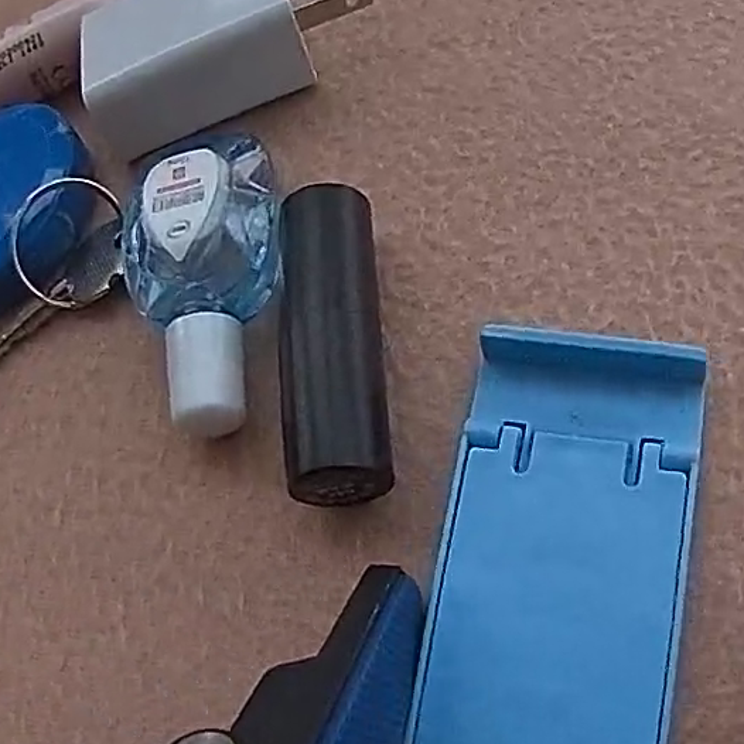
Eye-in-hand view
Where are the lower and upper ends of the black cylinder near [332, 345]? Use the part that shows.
[341, 505] and [329, 184]
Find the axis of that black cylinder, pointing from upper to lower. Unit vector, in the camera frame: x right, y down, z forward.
[0.06, 0.89, -0.46]
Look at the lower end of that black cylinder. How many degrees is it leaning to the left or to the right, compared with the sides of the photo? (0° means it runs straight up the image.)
to the right by 2 degrees
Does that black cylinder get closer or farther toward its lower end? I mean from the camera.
closer
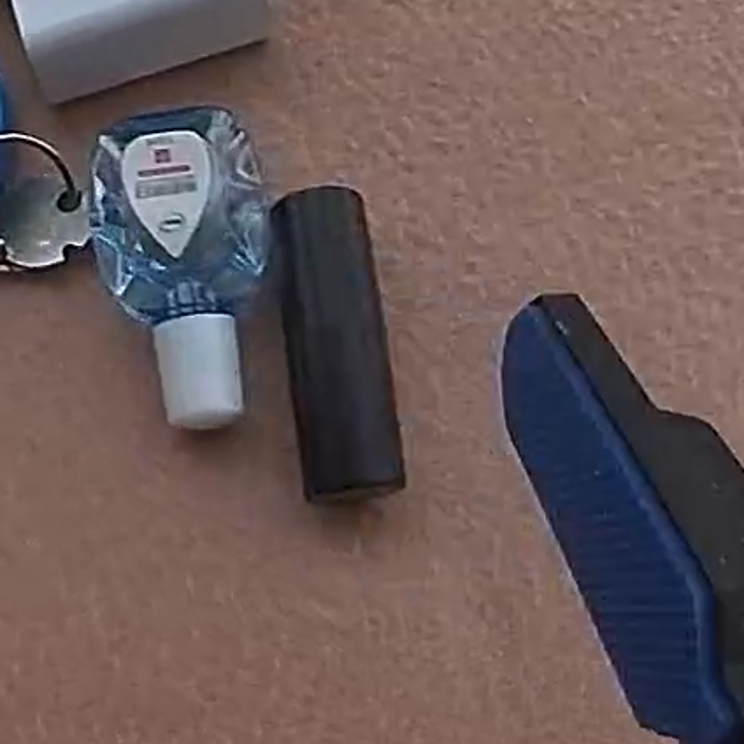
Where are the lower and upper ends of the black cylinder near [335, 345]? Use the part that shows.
[354, 503] and [314, 186]
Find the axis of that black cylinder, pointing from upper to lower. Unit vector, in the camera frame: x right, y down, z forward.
[0.14, 0.95, -0.27]
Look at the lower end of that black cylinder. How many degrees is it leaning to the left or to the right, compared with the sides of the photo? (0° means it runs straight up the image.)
to the right by 7 degrees
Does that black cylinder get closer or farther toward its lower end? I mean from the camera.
closer
